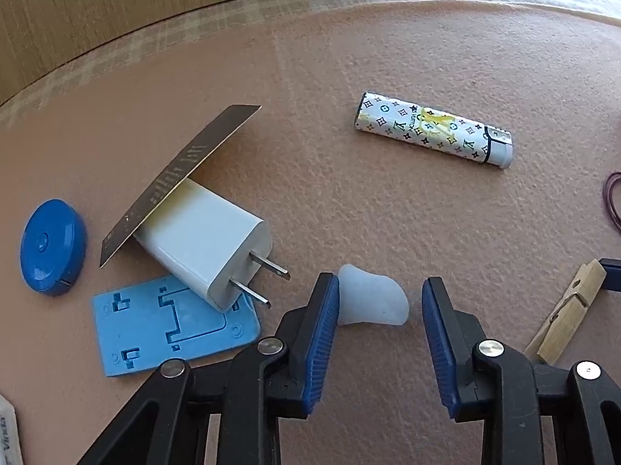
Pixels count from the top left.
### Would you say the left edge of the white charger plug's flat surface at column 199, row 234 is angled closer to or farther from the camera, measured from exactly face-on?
Farther.

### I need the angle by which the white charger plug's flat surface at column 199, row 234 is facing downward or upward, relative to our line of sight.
Up by 32 deg.

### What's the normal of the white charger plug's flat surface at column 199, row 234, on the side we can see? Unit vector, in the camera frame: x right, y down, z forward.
x=-0.07, y=-0.50, z=-0.86

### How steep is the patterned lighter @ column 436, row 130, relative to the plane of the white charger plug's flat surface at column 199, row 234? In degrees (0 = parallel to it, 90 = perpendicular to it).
4 deg.

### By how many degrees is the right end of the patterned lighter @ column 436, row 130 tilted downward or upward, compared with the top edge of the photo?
Down by 17 deg.

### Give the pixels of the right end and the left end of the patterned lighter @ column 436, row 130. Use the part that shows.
column 513, row 154 and column 358, row 108

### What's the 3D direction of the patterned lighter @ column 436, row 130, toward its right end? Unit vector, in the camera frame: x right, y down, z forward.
x=0.95, y=0.27, z=-0.16

